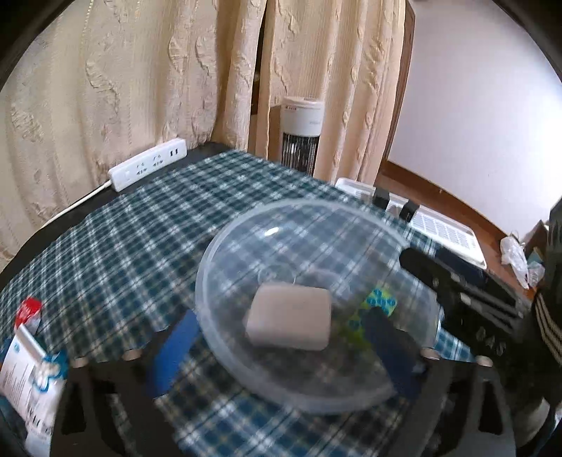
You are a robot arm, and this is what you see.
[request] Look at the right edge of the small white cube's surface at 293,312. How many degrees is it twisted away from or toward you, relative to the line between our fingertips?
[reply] 1 degree toward
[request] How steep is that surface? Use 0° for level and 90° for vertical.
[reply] 4 degrees
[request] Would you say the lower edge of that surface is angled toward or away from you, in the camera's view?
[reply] toward
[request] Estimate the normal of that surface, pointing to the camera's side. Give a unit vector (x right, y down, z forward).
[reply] [-0.01, -0.73, -0.68]
